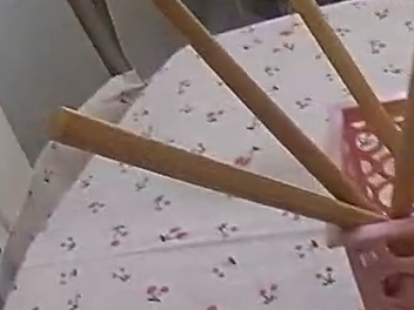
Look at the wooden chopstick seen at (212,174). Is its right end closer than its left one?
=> no
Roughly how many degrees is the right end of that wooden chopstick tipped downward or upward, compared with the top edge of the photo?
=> downward by 17 deg
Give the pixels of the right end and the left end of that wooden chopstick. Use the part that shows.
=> (378,225) and (48,123)
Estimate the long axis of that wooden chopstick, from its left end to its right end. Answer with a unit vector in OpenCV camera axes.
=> (0.72, 0.24, 0.65)
